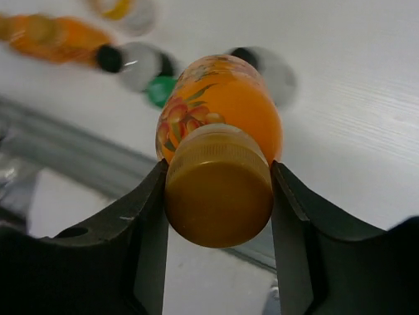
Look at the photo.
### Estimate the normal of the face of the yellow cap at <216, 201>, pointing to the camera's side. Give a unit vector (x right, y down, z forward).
x=-0.03, y=0.42, z=-0.91

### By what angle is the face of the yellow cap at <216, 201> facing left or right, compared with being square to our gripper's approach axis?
right by 1 deg

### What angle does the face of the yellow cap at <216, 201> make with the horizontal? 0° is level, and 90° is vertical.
29 deg

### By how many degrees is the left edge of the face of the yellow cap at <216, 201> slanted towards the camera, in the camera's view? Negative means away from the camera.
0

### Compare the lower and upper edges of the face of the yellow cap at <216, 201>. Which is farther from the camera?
lower

